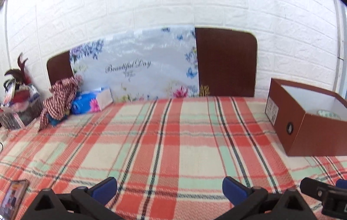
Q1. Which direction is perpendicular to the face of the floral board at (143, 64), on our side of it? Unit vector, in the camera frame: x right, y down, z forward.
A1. (-0.07, 0.38, -0.92)

